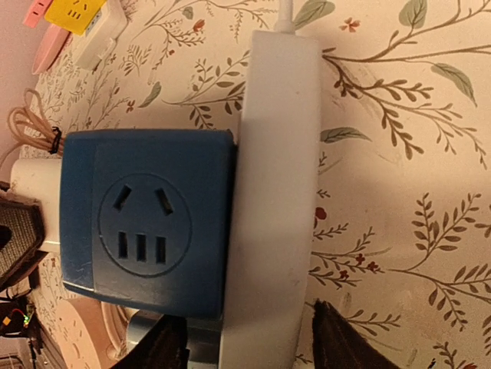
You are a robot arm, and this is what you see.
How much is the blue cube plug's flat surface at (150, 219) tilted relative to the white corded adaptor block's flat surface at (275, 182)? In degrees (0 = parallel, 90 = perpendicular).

6 deg

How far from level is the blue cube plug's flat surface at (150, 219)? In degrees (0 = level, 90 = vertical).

28 deg

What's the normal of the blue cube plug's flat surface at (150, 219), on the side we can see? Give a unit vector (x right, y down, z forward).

x=-0.04, y=-0.05, z=-1.00

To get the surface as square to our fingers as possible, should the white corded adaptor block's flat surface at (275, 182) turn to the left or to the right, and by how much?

Turn it left by 4 deg

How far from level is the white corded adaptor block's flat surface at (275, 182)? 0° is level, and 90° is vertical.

33 deg

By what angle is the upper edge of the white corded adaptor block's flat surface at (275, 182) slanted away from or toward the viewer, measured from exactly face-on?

Away by 8 deg

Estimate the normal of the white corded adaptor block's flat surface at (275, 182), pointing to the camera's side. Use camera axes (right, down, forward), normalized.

x=0.05, y=-0.12, z=-0.99

